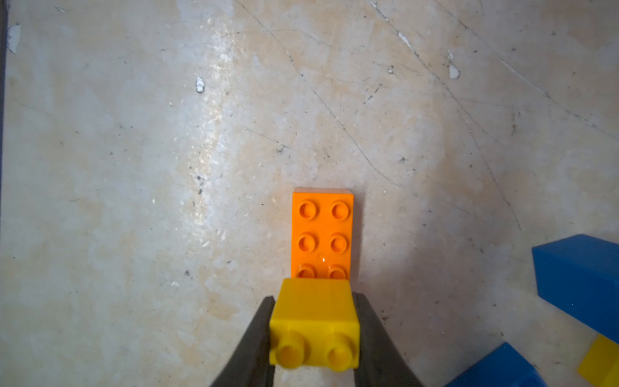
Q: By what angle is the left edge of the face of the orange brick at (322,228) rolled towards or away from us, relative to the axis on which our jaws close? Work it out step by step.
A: Normal (right, down, forward): (0.03, 0.14, -0.99)
Line between the fingertips: (1.00, 0.01, -0.01)
Result: towards us by 2 degrees
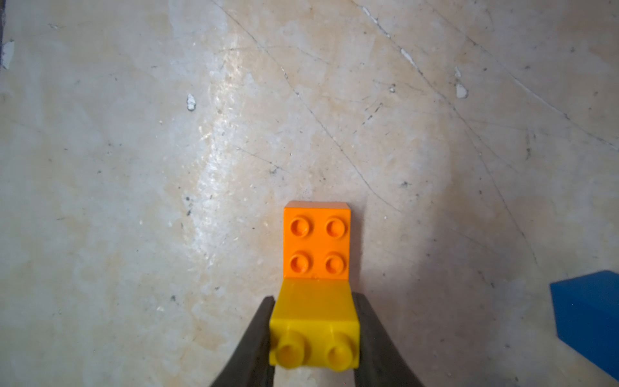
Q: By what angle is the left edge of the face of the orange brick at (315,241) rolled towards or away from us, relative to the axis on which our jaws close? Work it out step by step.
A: Normal (right, down, forward): (-0.04, -0.01, -1.00)
Line between the fingertips: (1.00, 0.01, -0.01)
Result: away from us by 1 degree
